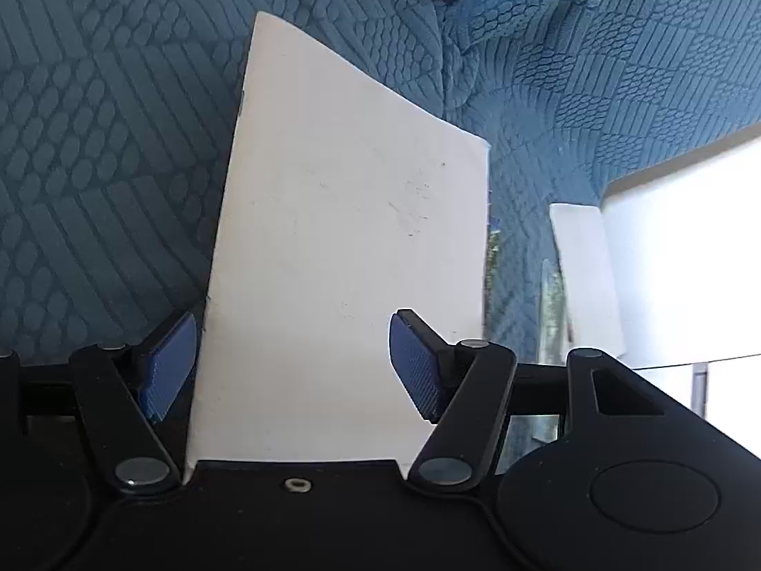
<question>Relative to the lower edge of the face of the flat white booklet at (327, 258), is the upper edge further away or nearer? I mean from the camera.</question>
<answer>further away</answer>
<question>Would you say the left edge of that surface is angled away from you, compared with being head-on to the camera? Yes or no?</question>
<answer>no</answer>
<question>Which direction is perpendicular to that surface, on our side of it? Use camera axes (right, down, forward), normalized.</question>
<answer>[0.72, -0.08, -0.69]</answer>
